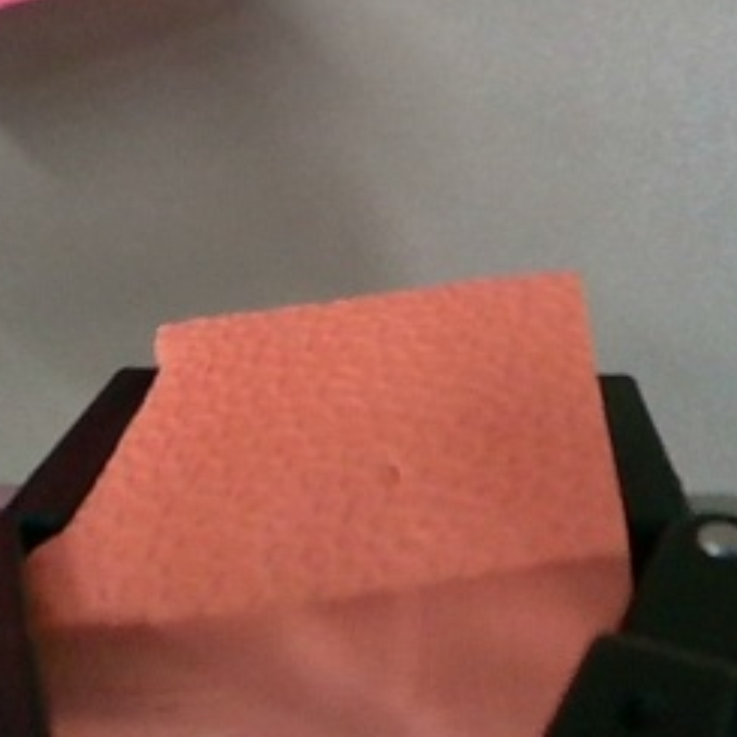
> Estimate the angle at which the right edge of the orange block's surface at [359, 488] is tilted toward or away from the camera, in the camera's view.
toward the camera by 5 deg
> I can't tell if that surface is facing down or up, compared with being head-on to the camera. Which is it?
up
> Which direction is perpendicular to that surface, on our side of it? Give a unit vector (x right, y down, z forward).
(-0.06, -0.78, -0.62)
